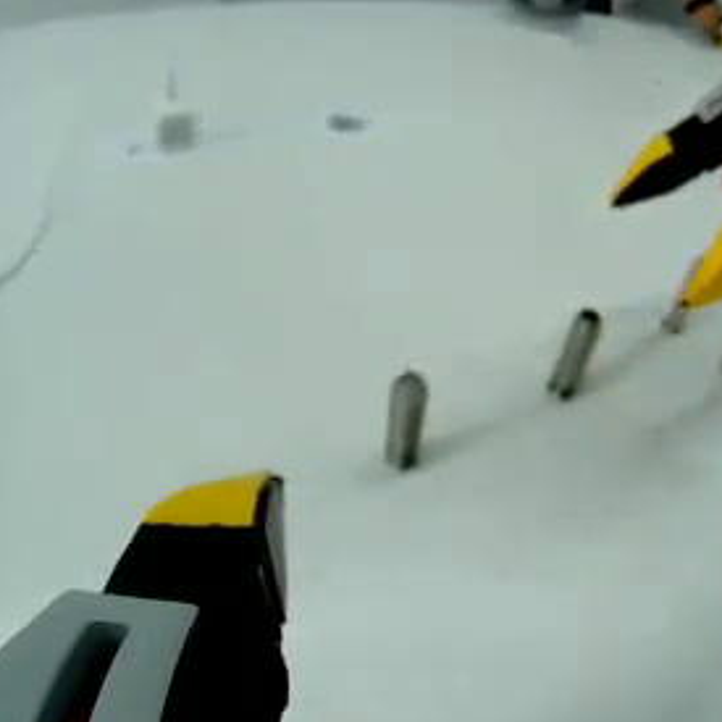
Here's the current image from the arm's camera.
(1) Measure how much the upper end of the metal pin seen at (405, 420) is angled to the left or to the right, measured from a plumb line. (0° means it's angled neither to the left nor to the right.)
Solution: 0 degrees
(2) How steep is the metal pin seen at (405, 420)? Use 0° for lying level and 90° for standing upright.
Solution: 87 degrees
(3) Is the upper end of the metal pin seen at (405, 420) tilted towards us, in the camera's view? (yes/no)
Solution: Yes
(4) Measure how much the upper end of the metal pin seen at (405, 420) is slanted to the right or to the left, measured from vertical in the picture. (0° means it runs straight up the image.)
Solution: To the right by 7 degrees
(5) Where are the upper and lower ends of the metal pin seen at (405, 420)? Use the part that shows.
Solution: (411, 371) and (400, 468)
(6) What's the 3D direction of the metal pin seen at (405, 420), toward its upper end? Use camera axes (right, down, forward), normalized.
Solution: [0.04, -0.70, -0.71]
